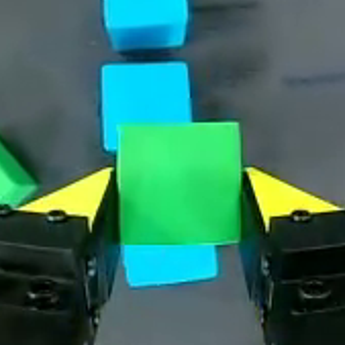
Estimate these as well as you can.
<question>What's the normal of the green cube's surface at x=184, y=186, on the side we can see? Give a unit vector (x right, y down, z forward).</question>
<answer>x=0.02, y=0.01, z=-1.00</answer>
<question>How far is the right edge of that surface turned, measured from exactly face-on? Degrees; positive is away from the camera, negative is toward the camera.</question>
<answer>3</answer>
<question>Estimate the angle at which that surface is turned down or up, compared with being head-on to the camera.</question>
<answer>2° down.</answer>
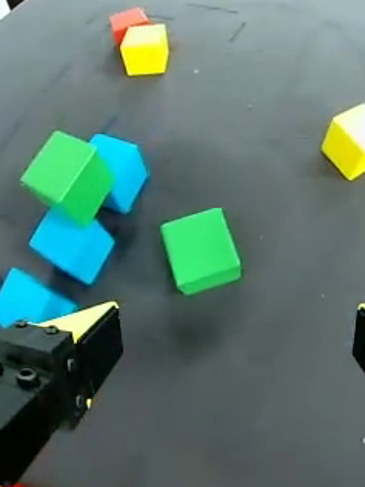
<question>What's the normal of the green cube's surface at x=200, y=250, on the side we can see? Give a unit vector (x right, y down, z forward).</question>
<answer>x=-0.14, y=-0.33, z=-0.93</answer>
